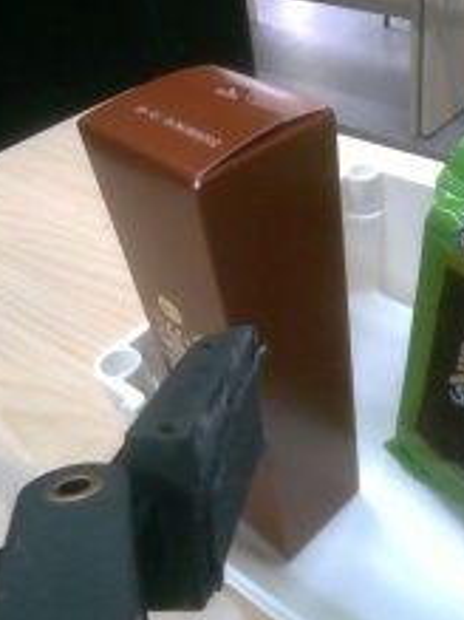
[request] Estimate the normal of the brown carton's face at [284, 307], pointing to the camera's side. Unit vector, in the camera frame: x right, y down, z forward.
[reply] [0.60, 0.42, -0.68]
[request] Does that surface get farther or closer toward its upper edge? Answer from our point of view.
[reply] Closer.
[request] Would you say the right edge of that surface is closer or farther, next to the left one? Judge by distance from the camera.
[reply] Farther.
